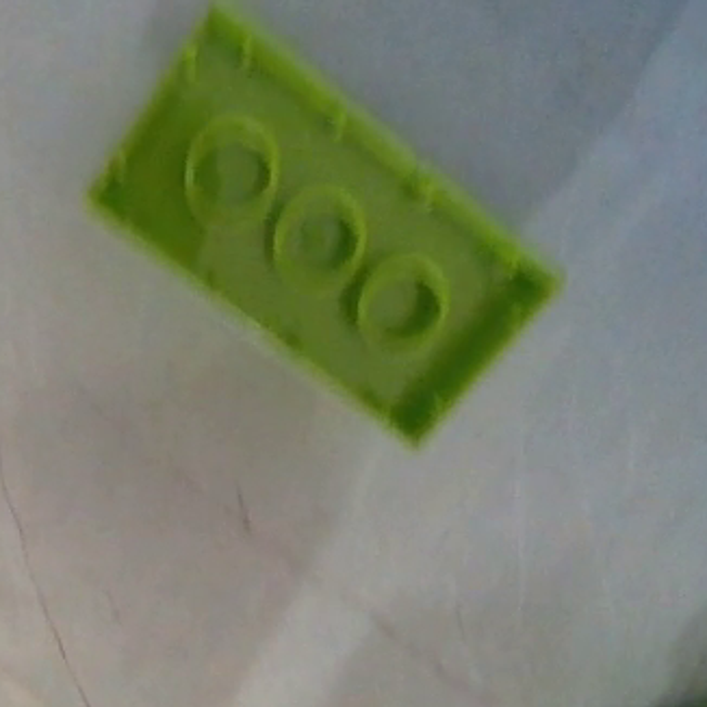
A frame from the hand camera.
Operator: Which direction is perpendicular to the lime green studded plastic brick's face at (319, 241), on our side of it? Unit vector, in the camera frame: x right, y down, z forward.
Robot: (0.26, 0.19, -0.95)
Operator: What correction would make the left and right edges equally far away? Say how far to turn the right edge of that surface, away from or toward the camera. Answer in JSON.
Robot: {"turn": "toward", "degrees": 13}
